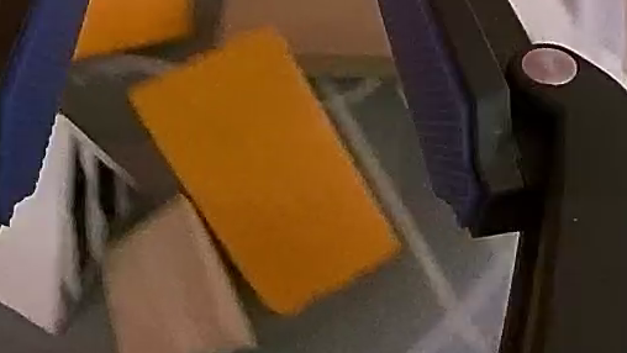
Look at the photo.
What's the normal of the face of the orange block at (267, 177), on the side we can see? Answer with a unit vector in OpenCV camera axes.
[0.25, 0.35, -0.90]
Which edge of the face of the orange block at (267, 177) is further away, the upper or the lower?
lower
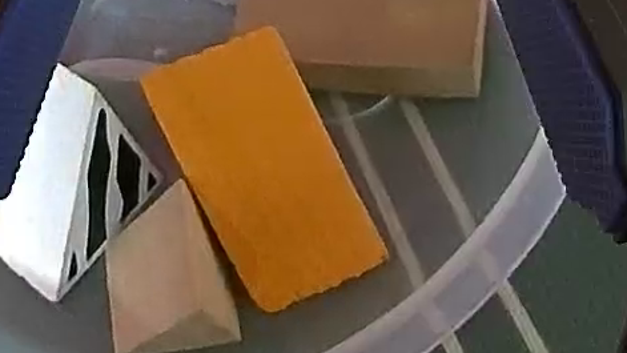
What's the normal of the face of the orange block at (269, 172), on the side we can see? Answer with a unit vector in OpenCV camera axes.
[0.13, 0.23, -0.96]
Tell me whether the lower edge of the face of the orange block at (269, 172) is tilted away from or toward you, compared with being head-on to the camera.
away
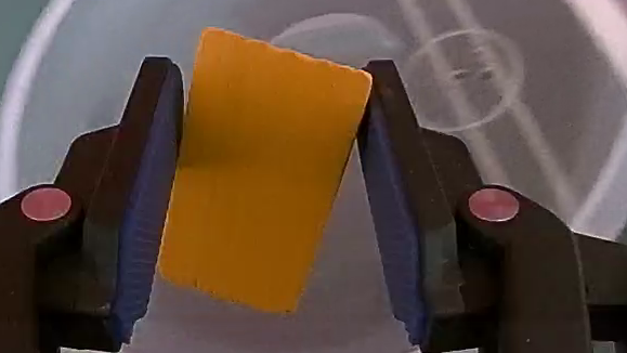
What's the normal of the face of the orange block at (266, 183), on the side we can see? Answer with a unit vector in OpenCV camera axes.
[-0.08, 0.45, -0.89]
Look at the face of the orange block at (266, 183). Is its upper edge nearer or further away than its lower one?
nearer
